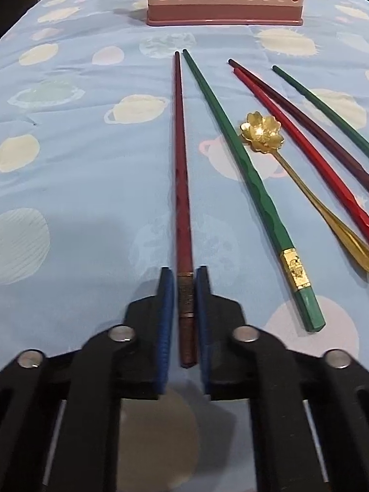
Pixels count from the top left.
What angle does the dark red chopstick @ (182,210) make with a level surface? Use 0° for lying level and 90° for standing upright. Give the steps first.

Ends: lower (188,367); upper (176,52)
Axis, upper to lower (right, down, forward): (0.03, 0.89, -0.45)
Up: (-0.02, -0.44, -0.90)
Result: 0°

